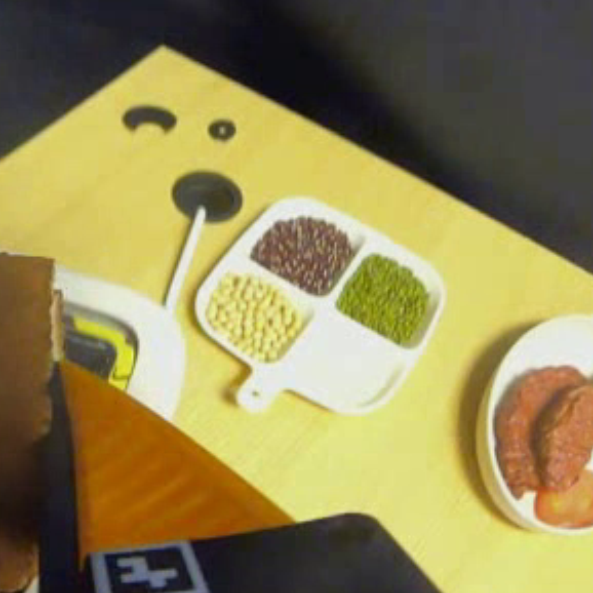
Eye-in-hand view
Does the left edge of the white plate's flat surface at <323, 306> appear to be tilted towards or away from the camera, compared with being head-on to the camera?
towards

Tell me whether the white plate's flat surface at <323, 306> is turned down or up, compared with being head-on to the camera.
up

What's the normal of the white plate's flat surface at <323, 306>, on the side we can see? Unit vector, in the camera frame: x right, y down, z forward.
x=0.29, y=-0.47, z=-0.83

